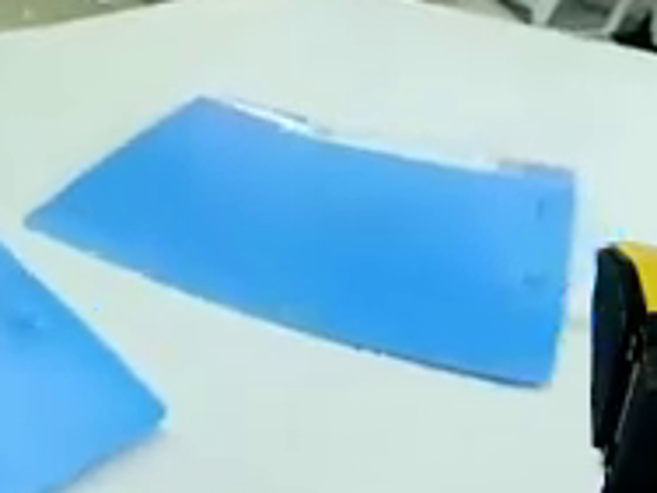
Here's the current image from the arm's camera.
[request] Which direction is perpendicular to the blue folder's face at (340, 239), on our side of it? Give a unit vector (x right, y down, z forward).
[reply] [0.09, -0.80, -0.59]
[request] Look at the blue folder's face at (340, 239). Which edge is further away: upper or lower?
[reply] The upper edge.
